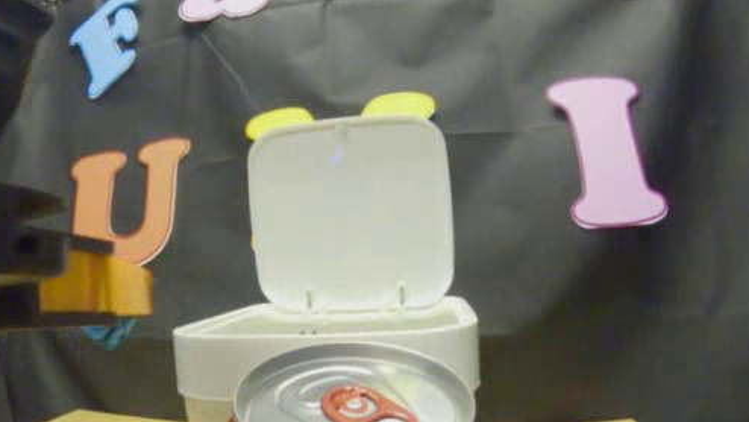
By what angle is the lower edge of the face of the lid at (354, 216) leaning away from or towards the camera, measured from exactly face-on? towards by 3°
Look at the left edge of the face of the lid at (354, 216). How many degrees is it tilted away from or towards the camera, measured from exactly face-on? away by 12°
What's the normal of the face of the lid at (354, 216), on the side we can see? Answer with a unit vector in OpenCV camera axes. [-0.16, -0.06, -0.98]
